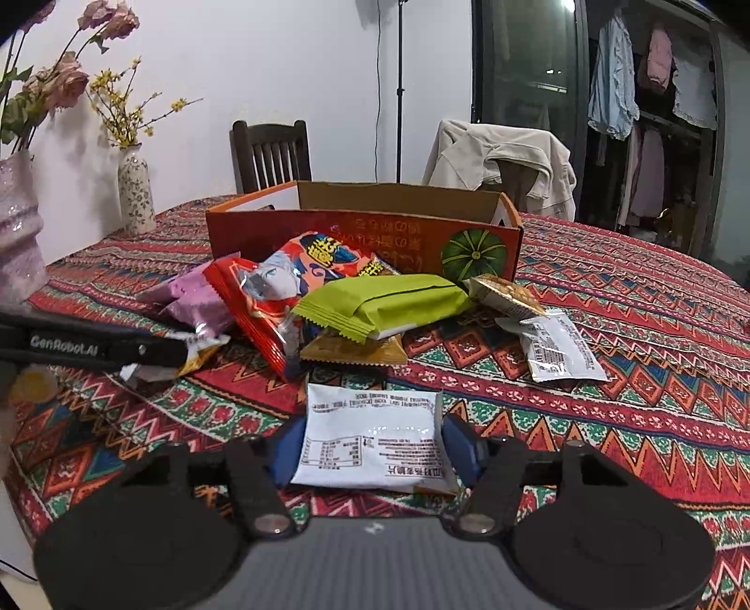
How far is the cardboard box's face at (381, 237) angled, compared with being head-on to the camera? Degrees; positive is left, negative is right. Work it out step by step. Normal (right, down, forward): [-0.26, 0.49, -0.83]
Result: 15
